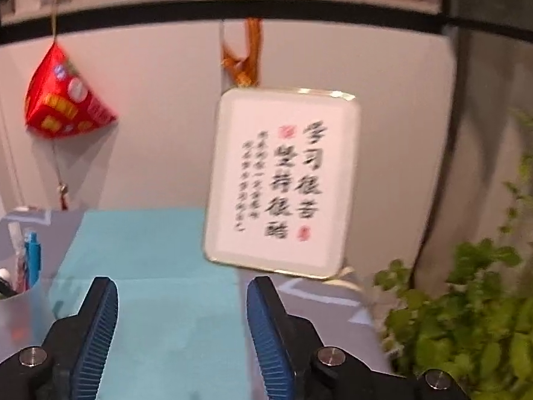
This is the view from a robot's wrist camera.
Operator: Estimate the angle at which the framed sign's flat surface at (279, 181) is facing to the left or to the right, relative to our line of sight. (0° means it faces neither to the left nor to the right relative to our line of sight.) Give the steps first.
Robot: Normal (right, down, forward): [-0.15, 0.04, -0.99]
Result: 6° to the left.
